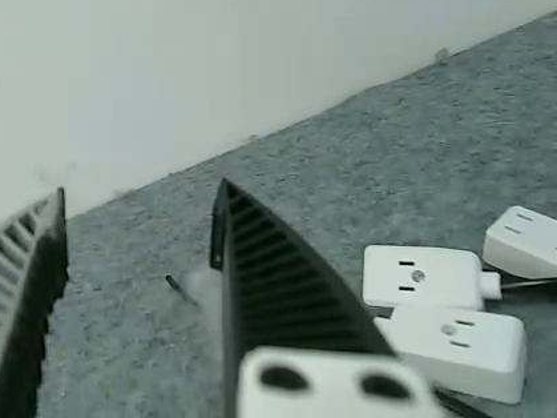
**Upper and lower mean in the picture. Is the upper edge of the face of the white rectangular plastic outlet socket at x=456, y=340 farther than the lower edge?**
yep

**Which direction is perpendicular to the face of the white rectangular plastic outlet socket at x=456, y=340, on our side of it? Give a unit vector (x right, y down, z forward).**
x=-0.27, y=-0.74, z=-0.62

